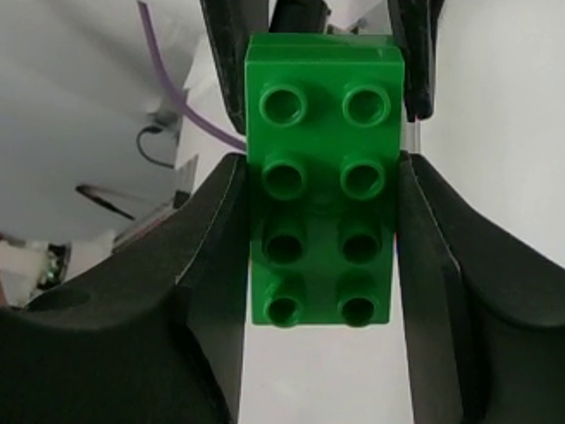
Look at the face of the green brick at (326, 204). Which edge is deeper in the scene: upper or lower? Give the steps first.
Normal (right, down, forward): (-0.06, 0.48, -0.88)
Result: lower
